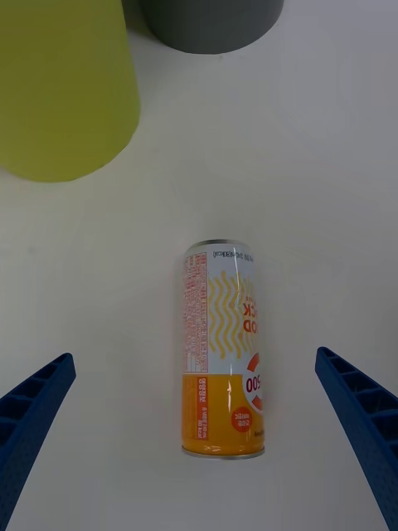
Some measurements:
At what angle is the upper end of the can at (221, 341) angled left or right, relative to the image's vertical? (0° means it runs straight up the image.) Left by 3°
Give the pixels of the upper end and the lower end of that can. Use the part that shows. (216, 239) and (227, 457)
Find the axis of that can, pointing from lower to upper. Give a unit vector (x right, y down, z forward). x=-0.03, y=-0.95, z=0.31
